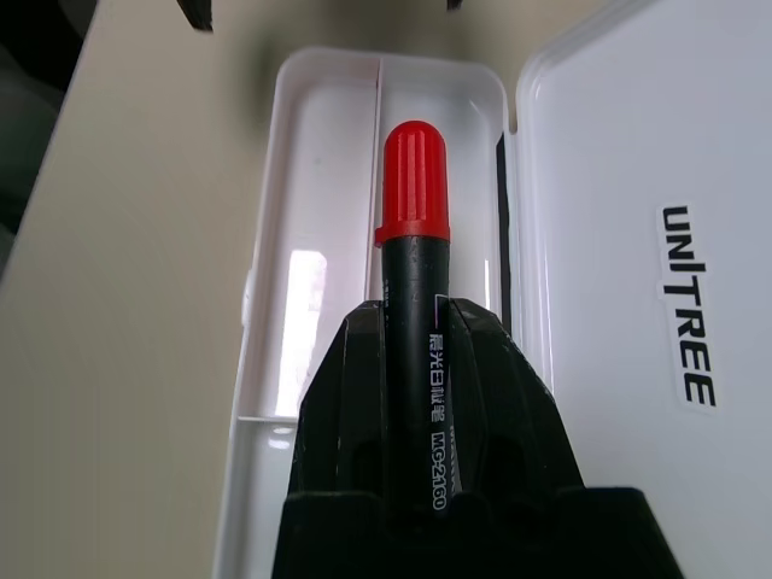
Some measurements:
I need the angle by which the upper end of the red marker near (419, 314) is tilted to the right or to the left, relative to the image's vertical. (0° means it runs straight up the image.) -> 1° to the left
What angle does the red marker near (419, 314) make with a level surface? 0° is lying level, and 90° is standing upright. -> 2°
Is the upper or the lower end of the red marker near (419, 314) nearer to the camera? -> the lower end
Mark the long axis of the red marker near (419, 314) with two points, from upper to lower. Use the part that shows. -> (415, 120) and (422, 515)
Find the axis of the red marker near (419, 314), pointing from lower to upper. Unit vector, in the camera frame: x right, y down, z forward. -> [0.00, -0.97, 0.24]
